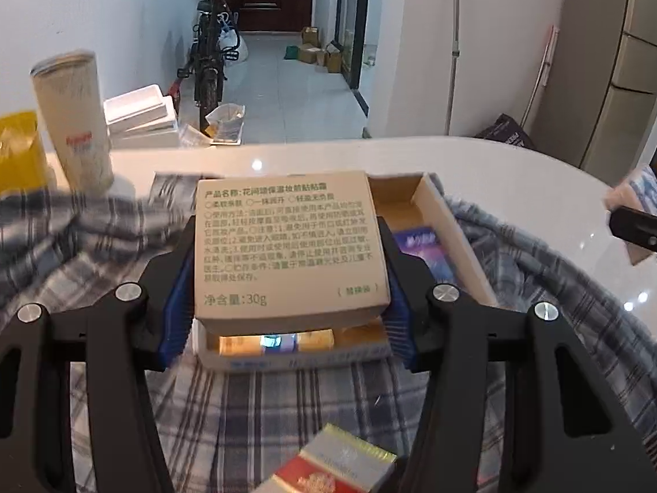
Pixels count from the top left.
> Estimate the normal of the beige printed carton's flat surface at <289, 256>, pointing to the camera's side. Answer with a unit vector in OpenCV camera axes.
[0.10, -0.33, -0.94]
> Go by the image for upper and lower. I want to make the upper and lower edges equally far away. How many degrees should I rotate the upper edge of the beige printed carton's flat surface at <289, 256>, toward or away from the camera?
turn it 18 degrees toward the camera
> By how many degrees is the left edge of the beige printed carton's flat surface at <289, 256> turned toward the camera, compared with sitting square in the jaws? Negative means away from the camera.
-1
